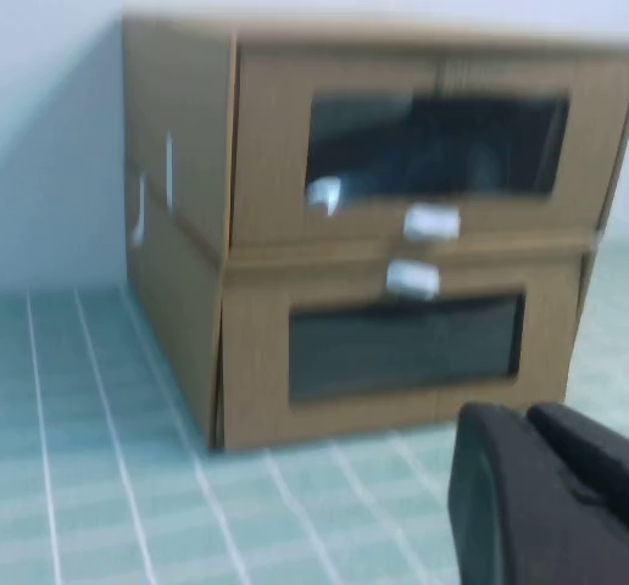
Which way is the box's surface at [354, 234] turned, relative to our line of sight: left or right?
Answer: Right.
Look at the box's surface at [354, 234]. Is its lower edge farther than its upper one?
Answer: Yes.
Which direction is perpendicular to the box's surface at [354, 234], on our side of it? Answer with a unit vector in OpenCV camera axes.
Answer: (0.38, 0.37, -0.84)
